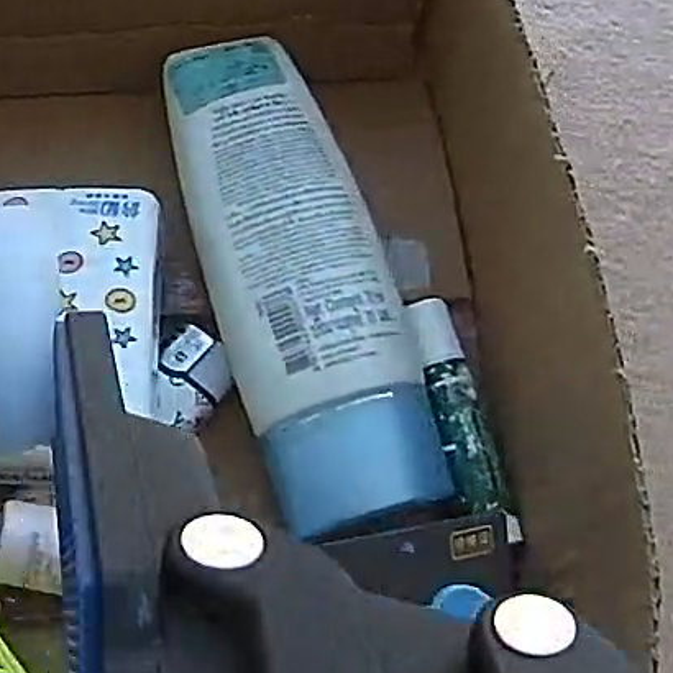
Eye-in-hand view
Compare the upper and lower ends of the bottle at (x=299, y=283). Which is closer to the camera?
The lower end
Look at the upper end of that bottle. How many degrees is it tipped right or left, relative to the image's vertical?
18 degrees left
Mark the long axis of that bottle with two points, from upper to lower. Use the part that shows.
(x=215, y=39) and (x=372, y=529)
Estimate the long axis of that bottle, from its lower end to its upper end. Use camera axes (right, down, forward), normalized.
(-0.31, -0.91, 0.28)
